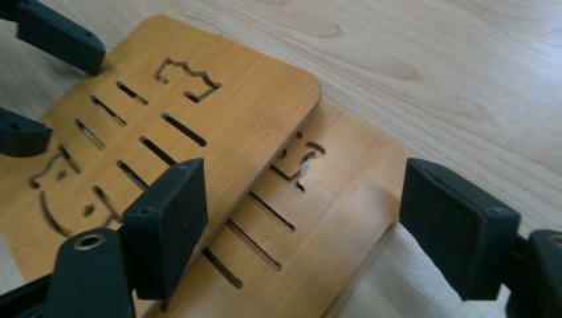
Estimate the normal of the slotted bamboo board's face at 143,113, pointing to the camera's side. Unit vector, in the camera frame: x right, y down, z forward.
[-0.21, -0.39, -0.90]

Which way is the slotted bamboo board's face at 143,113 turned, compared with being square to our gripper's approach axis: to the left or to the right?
To the left

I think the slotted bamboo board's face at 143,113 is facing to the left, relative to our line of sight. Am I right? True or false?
True

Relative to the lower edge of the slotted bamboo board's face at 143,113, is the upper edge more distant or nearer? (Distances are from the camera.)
More distant

